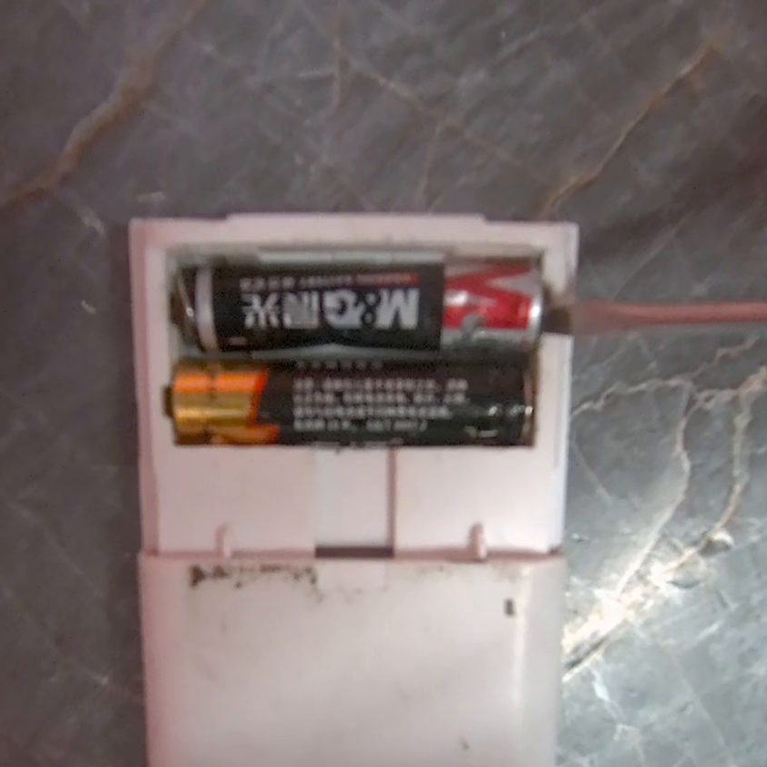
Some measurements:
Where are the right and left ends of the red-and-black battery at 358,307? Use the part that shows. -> 544,308 and 173,306
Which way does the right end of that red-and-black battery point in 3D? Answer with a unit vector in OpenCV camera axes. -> [1.00, 0.01, 0.03]
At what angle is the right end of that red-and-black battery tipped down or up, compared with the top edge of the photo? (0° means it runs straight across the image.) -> 0 degrees.
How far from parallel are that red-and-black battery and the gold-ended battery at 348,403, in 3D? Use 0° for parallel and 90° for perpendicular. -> 2 degrees.
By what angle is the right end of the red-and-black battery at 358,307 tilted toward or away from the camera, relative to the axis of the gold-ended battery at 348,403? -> Toward by 1 degree.
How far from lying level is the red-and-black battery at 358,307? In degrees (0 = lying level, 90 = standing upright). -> 3 degrees.
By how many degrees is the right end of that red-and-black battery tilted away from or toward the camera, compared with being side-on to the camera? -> 0 degrees.
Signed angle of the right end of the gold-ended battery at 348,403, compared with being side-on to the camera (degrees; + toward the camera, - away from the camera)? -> 0
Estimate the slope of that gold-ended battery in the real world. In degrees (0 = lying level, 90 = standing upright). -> 1 degree.
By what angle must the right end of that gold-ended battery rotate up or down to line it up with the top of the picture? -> Turn it down by 1 degree.
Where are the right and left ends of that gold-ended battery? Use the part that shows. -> 533,399 and 164,407
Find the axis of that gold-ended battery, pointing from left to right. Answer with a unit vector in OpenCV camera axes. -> [1.00, -0.01, 0.06]
